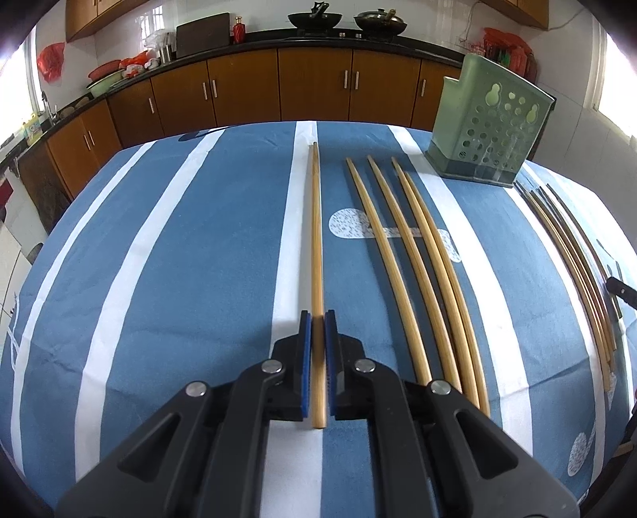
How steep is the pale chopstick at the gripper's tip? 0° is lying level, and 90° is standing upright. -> 2°
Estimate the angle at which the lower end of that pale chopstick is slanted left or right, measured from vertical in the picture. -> right by 1°
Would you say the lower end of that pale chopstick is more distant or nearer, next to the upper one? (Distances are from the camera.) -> nearer
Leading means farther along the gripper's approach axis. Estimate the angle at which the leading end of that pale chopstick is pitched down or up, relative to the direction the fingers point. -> up by 35°
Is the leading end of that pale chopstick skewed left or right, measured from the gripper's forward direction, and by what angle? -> left by 1°
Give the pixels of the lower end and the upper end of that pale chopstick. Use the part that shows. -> column 319, row 428 and column 315, row 142
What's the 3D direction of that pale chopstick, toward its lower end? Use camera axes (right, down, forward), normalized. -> (0.02, 0.76, -0.65)
